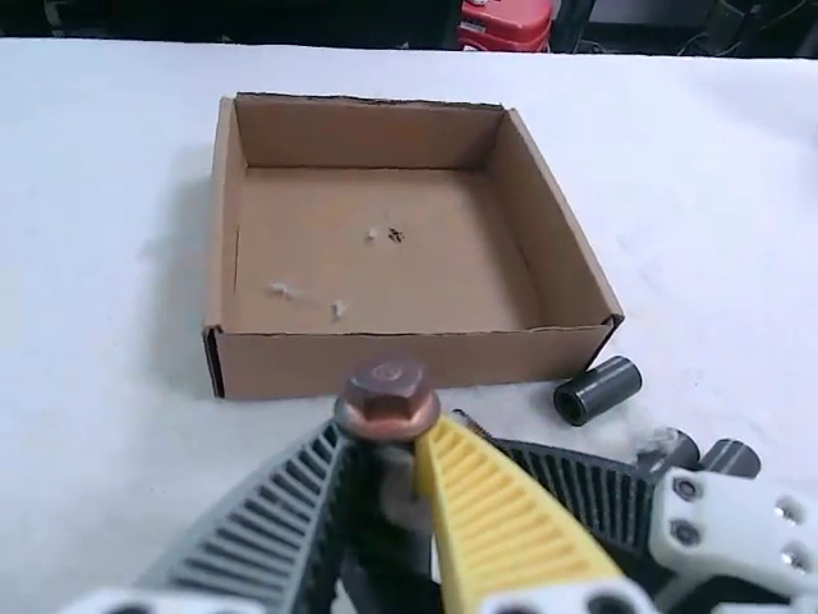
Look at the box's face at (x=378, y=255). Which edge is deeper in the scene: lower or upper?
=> the upper edge
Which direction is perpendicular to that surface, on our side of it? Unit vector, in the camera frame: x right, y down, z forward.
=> [0.08, -0.66, -0.74]
